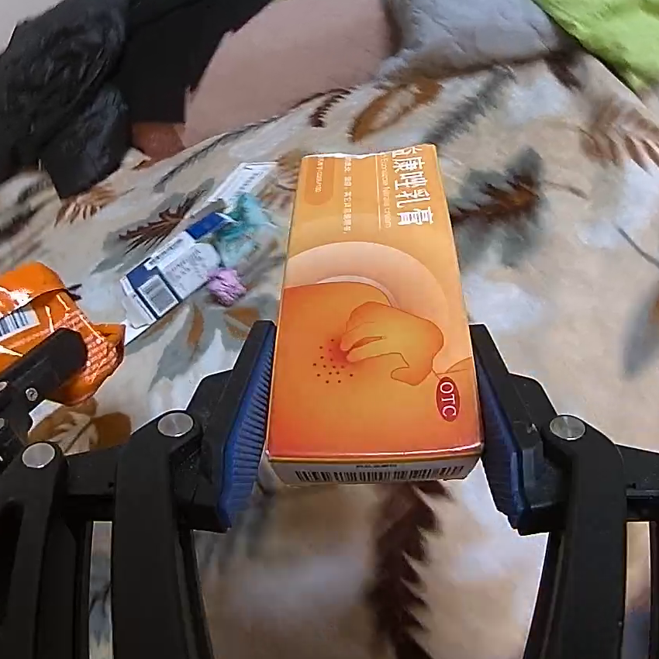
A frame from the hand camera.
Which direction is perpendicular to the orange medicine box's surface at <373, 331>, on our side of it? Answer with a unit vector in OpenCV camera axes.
x=-0.14, y=-0.50, z=-0.85
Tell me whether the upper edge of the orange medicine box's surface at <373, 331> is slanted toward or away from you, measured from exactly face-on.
Away.
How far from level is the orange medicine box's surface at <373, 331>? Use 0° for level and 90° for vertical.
15°.
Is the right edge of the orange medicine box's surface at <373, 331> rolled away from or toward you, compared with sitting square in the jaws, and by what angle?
5° toward.
